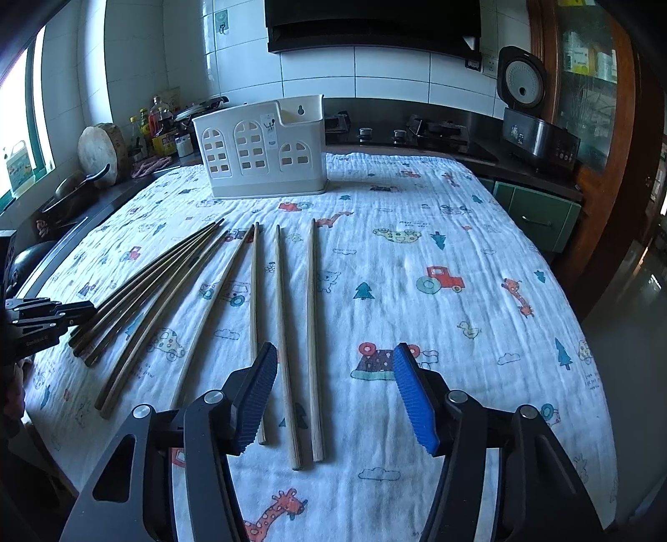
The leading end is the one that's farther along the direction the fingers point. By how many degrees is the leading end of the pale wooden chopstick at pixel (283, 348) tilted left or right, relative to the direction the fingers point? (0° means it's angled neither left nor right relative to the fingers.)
12 degrees left
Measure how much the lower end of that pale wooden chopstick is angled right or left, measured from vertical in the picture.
4 degrees right
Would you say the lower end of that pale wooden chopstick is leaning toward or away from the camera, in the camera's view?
toward the camera
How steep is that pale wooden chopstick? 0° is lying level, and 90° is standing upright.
1 degree
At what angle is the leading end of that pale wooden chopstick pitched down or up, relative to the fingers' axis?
29 degrees up
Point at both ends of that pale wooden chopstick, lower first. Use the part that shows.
(297, 470) and (278, 224)
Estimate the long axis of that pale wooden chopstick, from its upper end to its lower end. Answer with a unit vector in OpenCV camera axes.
[0.18, 0.65, -0.74]
